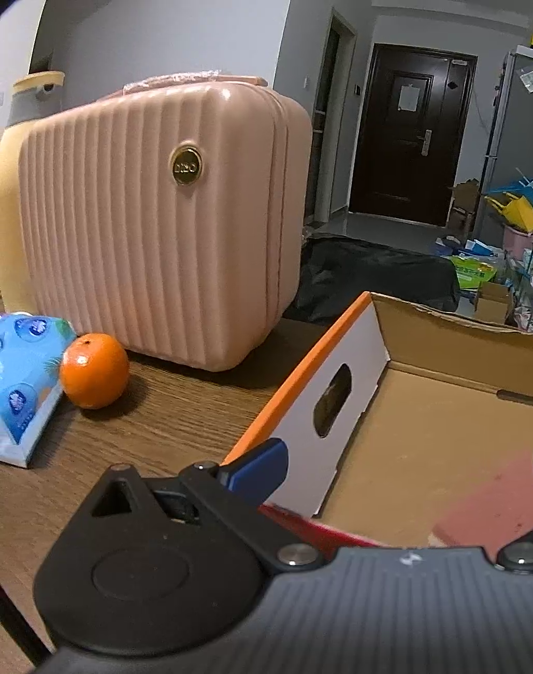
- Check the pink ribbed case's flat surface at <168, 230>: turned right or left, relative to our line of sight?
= Left.
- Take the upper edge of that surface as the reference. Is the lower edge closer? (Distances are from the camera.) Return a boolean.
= False
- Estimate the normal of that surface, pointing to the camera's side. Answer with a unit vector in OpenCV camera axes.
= x=-0.38, y=0.47, z=-0.80
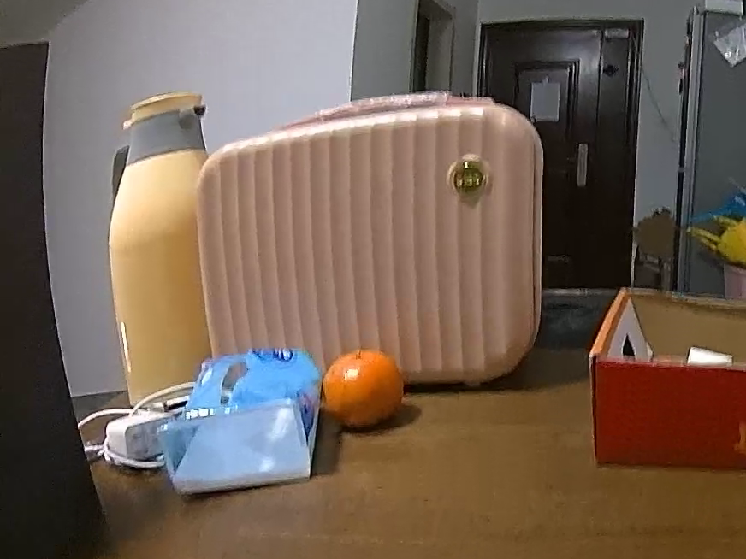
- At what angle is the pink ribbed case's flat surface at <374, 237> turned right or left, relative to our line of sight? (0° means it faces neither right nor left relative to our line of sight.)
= Left by 19 degrees.
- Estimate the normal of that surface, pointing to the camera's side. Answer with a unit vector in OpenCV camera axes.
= x=-0.32, y=0.16, z=-0.93
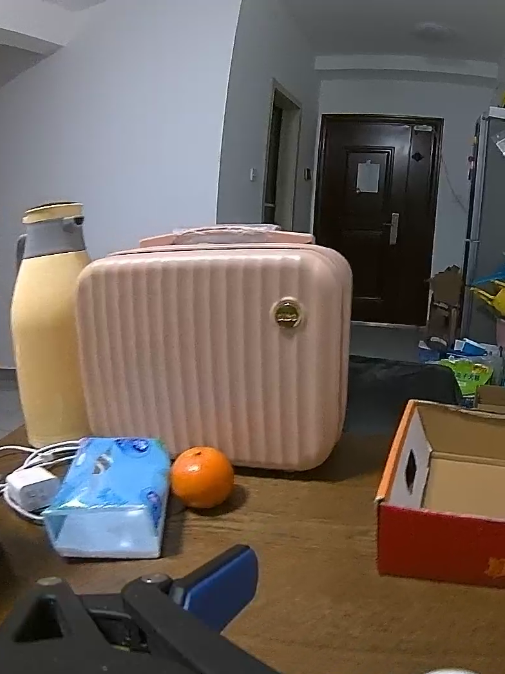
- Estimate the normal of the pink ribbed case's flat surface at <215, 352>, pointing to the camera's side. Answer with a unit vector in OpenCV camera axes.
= x=-0.29, y=0.22, z=-0.93
